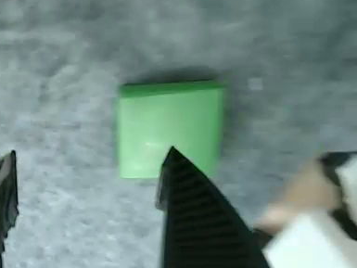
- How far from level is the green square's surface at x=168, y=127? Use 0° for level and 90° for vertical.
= 3°.
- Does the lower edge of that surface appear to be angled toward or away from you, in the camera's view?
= Away.
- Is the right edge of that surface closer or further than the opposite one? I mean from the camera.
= Further.
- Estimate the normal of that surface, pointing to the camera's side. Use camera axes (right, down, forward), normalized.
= [0.19, 0.42, -0.89]
